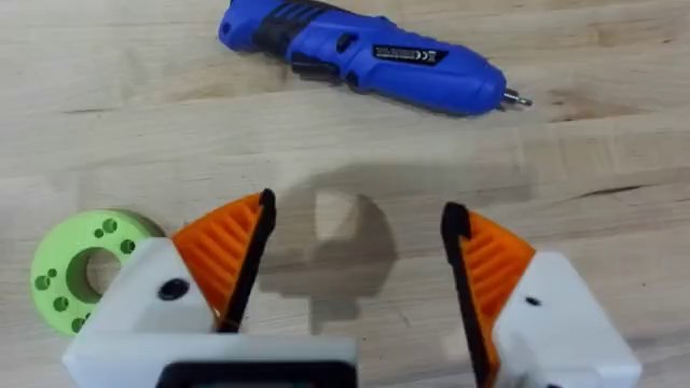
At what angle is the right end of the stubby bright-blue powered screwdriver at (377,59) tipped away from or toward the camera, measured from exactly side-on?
3° toward the camera
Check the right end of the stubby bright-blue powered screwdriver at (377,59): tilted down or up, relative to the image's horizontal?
down
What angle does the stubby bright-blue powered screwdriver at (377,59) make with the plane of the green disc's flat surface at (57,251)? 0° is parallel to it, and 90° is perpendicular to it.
1°
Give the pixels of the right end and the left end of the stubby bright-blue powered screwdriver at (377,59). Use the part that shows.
(531,102) and (221,16)
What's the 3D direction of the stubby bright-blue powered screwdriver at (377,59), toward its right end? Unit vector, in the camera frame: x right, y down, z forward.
x=0.96, y=0.28, z=-0.03
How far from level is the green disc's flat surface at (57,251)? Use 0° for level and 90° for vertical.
1°
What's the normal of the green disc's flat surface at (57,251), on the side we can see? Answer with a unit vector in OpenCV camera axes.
x=0.00, y=-0.07, z=-1.00
